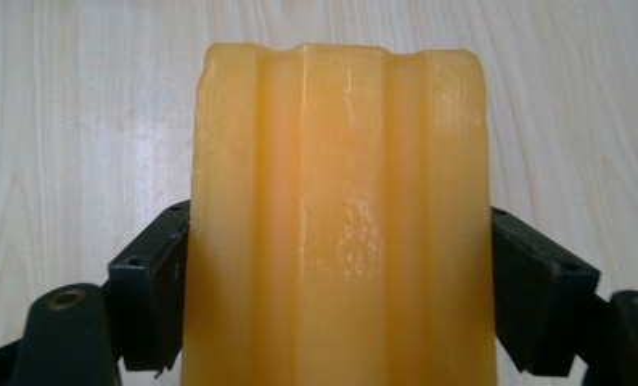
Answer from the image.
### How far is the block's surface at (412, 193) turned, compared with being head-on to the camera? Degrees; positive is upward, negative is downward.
5

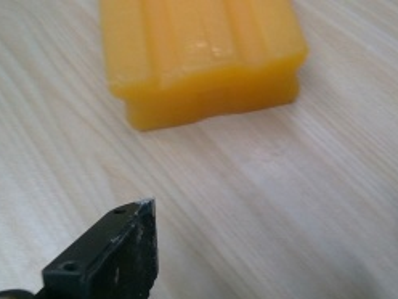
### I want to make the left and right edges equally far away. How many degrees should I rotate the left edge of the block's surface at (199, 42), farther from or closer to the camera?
Turn it 9 degrees closer to the camera.

